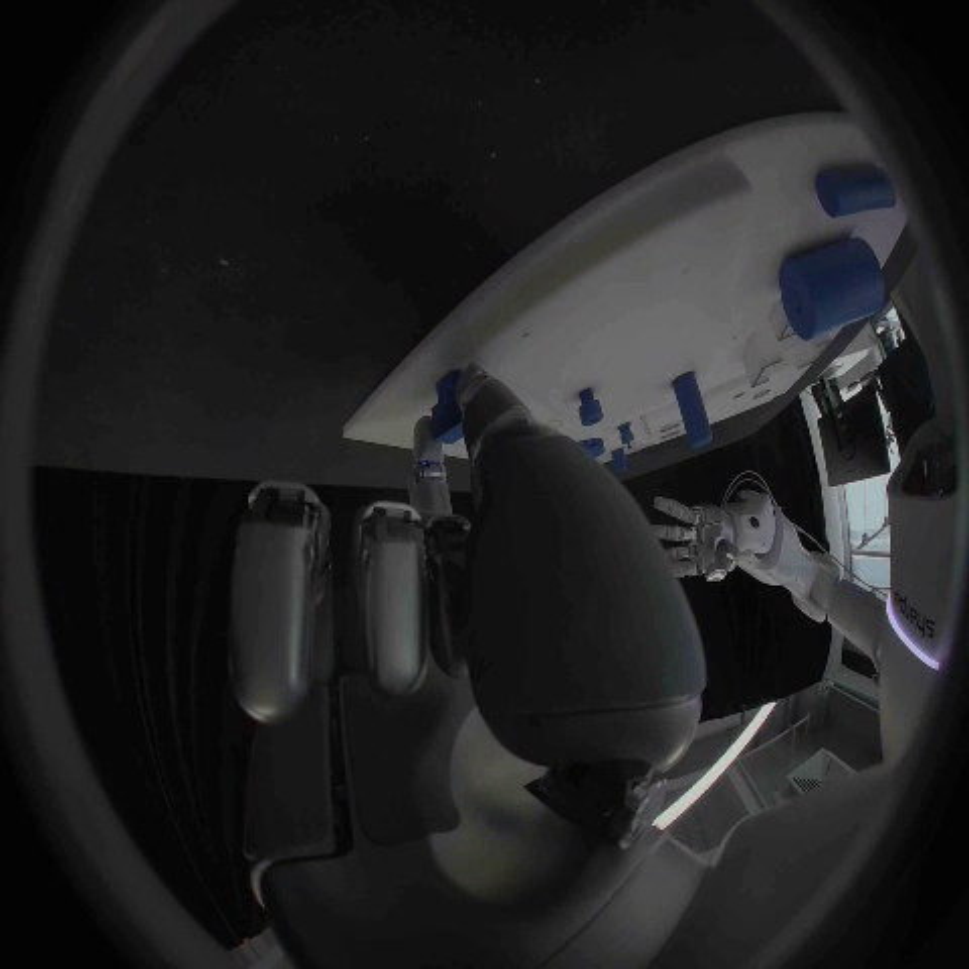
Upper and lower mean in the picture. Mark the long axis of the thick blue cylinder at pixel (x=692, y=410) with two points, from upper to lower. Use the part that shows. (x=682, y=375) and (x=702, y=446)
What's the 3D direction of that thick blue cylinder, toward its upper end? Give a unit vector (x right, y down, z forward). (-0.22, -0.96, 0.15)
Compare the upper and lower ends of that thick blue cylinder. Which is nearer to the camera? The lower end
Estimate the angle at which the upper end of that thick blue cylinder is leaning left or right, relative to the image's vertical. Left by 16 deg
